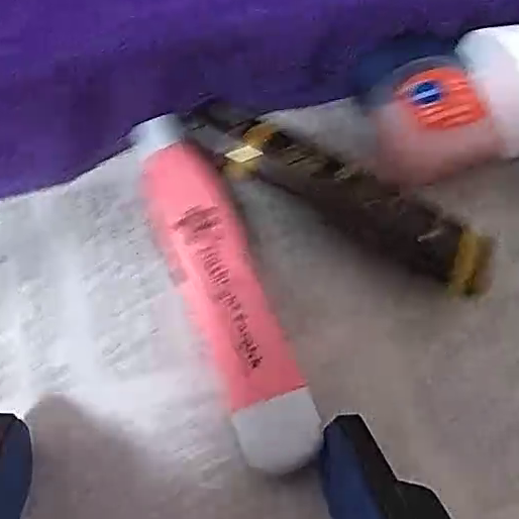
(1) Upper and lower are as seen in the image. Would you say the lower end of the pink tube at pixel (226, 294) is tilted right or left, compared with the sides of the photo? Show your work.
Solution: Ends: lower (295, 469); upper (154, 119)
Result: right
